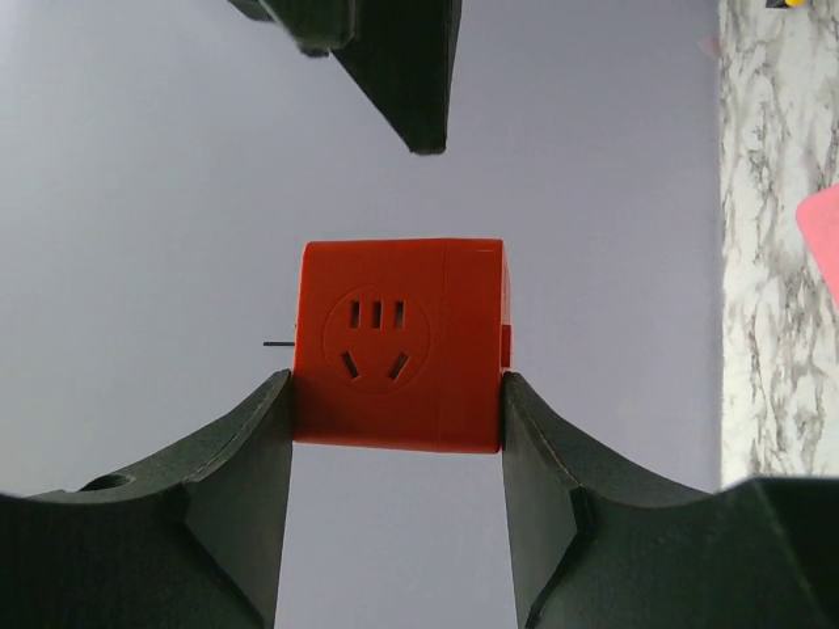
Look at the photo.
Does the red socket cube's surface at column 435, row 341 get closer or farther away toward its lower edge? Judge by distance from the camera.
closer
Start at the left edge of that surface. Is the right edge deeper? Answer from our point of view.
no
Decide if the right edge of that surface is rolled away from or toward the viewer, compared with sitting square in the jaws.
toward the viewer
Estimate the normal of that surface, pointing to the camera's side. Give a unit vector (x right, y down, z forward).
(-0.19, -0.19, -0.96)
